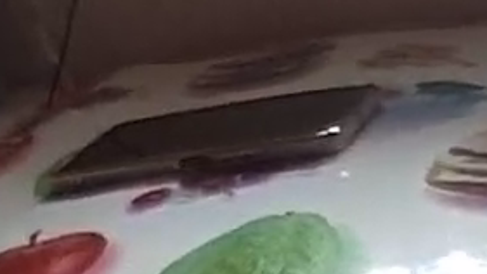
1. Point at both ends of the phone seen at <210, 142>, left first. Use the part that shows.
<34, 177> and <387, 116>
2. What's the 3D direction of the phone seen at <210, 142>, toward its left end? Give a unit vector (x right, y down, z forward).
[-0.89, 0.14, 0.44]
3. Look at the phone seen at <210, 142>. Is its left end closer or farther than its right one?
farther
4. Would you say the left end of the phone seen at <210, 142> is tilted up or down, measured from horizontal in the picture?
down
